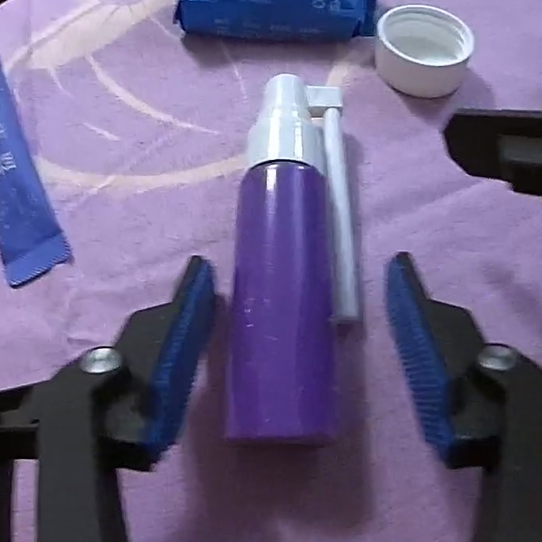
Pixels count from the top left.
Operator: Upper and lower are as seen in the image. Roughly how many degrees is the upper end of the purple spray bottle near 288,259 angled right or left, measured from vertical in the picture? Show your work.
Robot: Ends: upper 292,75; lower 286,443
Result: right by 1 deg
